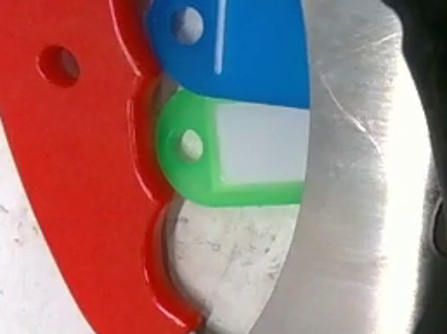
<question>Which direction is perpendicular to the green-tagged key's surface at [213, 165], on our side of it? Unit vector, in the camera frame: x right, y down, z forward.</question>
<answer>x=-0.35, y=0.18, z=-0.92</answer>
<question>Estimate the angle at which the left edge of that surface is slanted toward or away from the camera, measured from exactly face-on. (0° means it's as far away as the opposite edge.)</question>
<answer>21 degrees away from the camera</answer>
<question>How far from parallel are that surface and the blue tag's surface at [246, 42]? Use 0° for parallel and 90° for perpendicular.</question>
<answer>3 degrees</answer>
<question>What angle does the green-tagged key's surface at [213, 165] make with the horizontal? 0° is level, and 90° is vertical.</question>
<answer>4 degrees</answer>
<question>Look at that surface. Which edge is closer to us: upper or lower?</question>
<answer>The upper edge</answer>
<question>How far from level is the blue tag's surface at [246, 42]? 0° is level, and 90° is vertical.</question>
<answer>6 degrees</answer>
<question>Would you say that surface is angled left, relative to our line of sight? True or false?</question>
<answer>True</answer>
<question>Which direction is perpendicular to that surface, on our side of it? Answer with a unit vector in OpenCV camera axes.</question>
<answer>x=-0.34, y=0.13, z=-0.93</answer>
